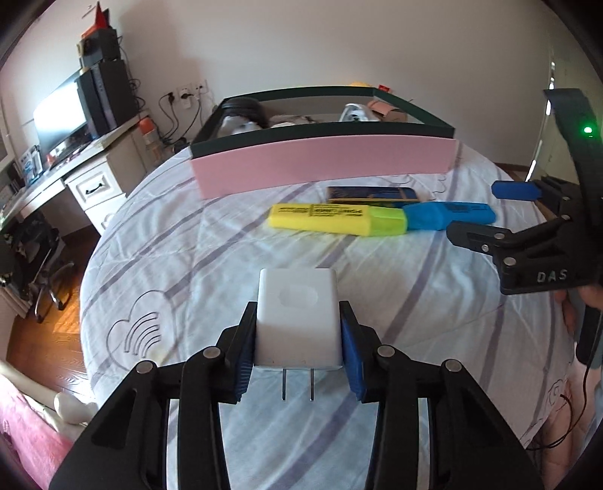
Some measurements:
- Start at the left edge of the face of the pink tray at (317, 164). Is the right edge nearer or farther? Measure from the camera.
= farther
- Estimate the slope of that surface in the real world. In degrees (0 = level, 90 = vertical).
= 89 degrees
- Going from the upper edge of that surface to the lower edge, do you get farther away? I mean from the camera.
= yes
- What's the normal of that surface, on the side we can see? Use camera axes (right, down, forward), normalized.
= [0.14, 0.70, -0.70]
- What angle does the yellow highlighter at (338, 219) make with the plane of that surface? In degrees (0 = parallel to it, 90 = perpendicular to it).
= 16 degrees
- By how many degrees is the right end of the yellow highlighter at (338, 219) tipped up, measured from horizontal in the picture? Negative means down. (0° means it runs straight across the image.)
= -4
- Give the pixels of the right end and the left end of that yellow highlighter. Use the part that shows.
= (407, 224) and (268, 215)
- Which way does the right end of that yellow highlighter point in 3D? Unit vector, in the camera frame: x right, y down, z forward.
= [0.99, 0.07, -0.13]
